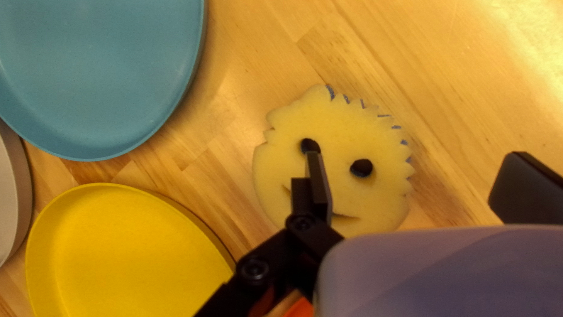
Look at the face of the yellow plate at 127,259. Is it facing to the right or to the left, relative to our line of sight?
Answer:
Left
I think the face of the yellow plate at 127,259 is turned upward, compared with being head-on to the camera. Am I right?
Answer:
No
